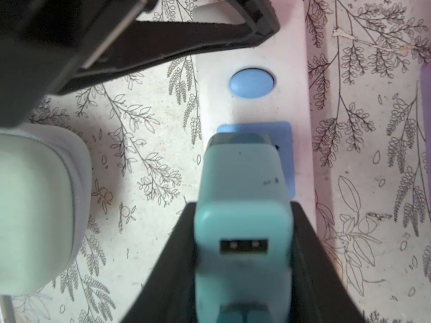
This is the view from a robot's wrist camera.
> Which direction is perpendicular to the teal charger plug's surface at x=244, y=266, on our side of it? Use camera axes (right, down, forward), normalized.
(-0.05, 0.37, -0.93)
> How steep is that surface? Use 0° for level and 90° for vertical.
6°
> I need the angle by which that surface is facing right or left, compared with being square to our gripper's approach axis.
right by 2°
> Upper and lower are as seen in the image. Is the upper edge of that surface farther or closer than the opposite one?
closer
